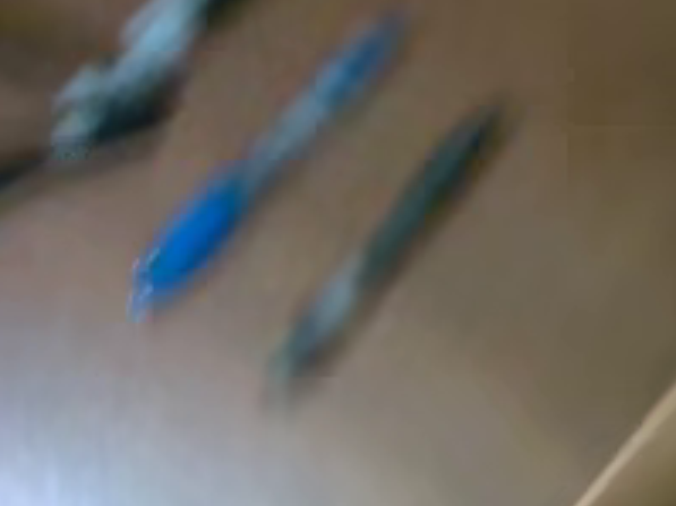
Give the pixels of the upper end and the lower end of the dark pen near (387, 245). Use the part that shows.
(497, 107) and (272, 388)
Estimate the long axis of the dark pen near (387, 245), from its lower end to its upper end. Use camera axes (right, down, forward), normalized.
x=0.59, y=-0.81, z=-0.08
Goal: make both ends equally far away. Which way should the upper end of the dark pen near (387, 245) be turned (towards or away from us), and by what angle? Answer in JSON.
{"turn": "away", "degrees": 3}
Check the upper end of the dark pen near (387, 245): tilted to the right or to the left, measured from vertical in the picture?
Right
